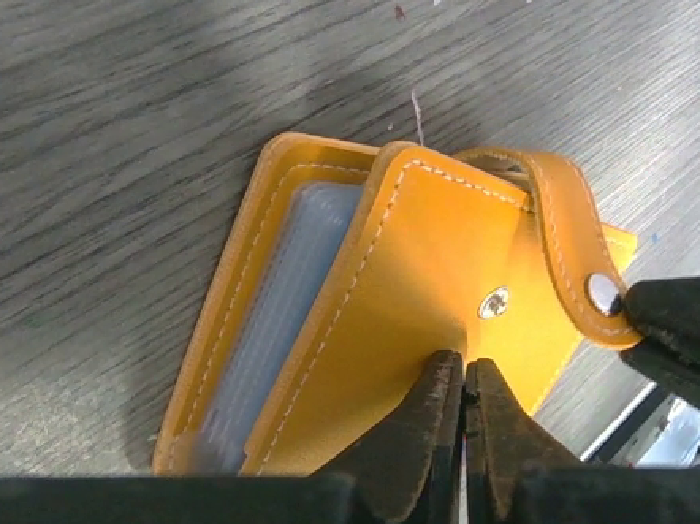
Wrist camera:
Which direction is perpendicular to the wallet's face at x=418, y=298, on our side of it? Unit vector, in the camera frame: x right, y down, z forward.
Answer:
[0.62, 0.47, -0.64]
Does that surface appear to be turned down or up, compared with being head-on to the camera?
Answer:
Down
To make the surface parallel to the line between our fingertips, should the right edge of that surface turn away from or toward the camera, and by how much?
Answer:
Turn it 46° toward the camera
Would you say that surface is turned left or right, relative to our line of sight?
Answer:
Right
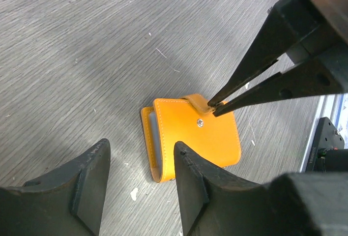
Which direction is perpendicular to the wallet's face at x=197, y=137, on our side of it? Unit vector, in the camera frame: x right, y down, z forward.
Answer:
[0.61, -0.21, -0.77]
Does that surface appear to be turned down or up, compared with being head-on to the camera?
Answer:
Up
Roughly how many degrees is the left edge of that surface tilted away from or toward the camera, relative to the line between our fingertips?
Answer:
30° toward the camera
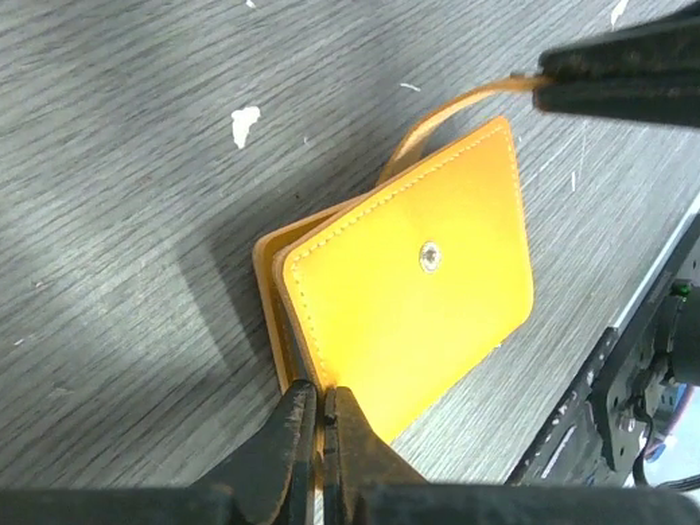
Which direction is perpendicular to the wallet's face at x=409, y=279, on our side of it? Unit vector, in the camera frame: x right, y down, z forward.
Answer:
[0.72, 0.11, -0.69]
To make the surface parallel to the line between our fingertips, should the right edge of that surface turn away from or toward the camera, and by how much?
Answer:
Turn it 43° toward the camera
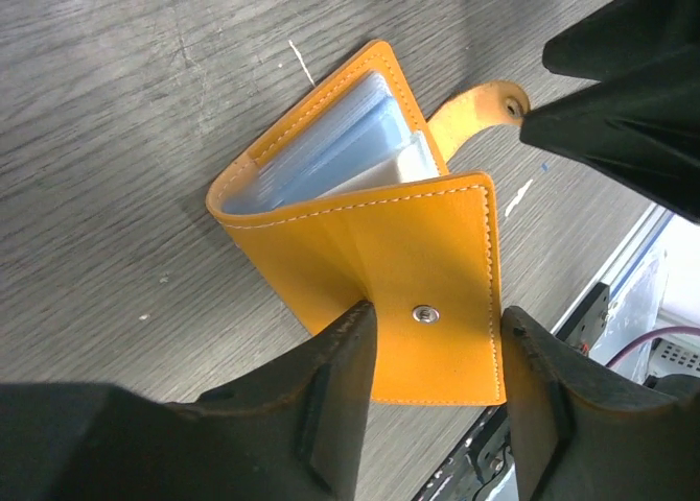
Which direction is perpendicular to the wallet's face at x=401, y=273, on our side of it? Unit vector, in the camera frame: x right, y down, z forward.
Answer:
[-0.20, 0.64, -0.74]
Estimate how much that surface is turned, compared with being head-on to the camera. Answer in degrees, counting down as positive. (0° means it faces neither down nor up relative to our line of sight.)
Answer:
43
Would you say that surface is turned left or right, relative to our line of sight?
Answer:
Left
